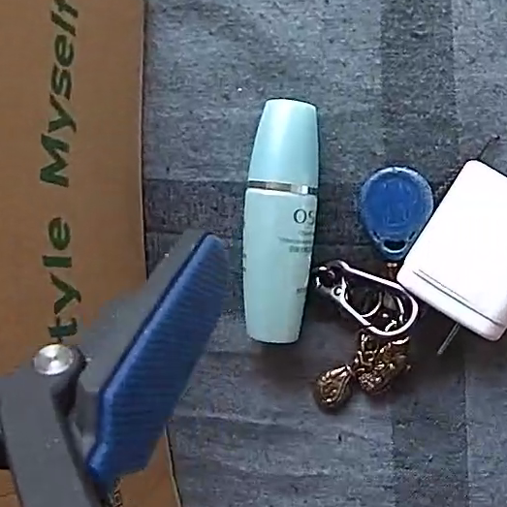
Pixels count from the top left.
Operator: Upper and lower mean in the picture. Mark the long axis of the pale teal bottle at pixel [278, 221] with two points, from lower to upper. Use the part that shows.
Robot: [273, 343] and [288, 99]
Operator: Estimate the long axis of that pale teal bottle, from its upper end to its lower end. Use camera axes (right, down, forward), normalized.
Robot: x=-0.07, y=1.00, z=0.07
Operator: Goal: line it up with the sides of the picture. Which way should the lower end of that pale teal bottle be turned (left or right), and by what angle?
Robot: turn it right by 4 deg
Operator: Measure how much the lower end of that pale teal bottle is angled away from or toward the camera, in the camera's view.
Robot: away from the camera by 1 deg
